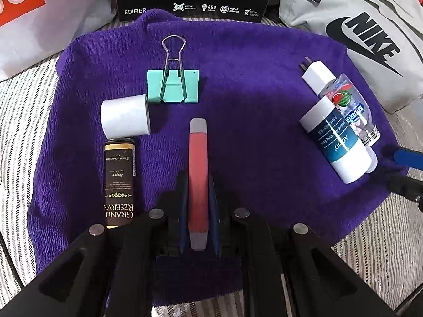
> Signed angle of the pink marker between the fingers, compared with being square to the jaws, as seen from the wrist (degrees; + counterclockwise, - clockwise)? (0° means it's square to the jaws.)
0
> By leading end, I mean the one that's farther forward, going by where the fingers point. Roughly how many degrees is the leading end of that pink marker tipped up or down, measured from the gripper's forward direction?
49 degrees up.
